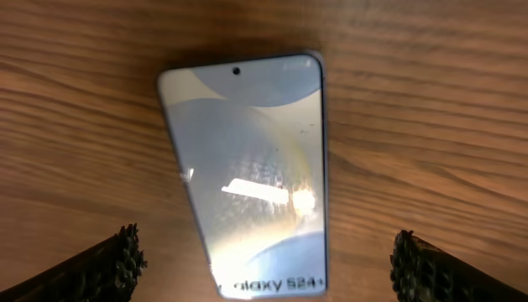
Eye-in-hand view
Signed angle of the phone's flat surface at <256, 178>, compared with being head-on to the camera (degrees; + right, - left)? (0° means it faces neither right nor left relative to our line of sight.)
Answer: -4
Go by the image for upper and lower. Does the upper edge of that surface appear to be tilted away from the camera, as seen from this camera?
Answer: No
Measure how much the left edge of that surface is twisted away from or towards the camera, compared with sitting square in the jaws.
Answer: Away by 1°
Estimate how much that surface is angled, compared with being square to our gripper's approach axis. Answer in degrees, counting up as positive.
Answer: -1
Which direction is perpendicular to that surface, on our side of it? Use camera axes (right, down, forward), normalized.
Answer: x=-0.03, y=0.45, z=-0.89
